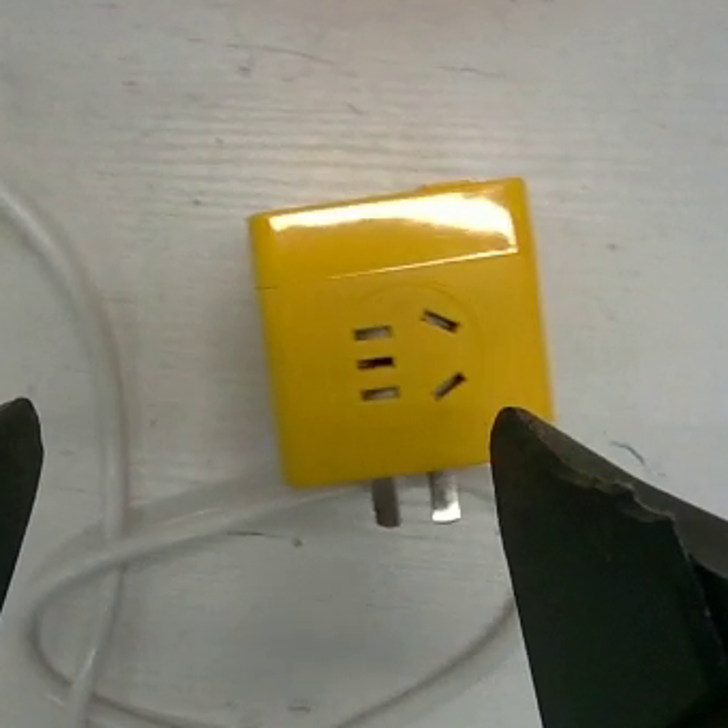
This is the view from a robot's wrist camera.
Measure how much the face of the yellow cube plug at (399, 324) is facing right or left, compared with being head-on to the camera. 6 deg right
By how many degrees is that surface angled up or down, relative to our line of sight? 4 deg down
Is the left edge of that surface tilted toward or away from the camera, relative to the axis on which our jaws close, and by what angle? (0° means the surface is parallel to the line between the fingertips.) 1 deg away
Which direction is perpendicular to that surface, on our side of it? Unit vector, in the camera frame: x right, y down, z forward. (0.06, 0.12, -0.99)
